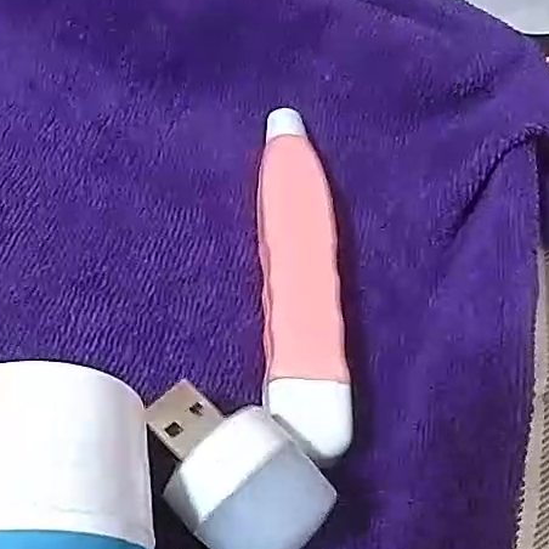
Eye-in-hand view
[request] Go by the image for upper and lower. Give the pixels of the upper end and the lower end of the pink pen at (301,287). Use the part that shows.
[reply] (281,108) and (310,466)
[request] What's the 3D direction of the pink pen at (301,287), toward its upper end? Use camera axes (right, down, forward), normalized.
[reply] x=-0.04, y=-0.81, z=0.59
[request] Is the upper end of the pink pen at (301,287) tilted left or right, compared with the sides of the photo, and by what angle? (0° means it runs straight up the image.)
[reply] 5° left
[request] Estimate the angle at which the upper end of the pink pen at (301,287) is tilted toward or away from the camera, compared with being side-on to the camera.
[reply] 37° away
